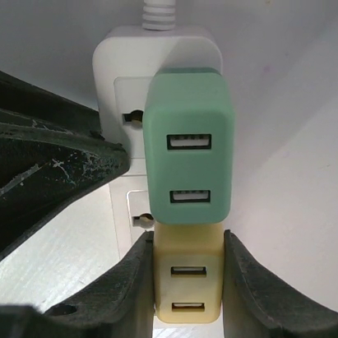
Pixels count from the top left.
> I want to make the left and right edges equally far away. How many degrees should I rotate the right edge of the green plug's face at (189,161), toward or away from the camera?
0 degrees
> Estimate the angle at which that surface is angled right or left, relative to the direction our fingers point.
0 degrees
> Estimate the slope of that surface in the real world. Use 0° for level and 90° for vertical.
3 degrees
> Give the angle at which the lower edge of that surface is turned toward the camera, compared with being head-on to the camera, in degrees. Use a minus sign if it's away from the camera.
-24
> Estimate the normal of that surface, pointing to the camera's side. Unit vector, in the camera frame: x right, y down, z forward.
(-0.05, 0.43, -0.90)
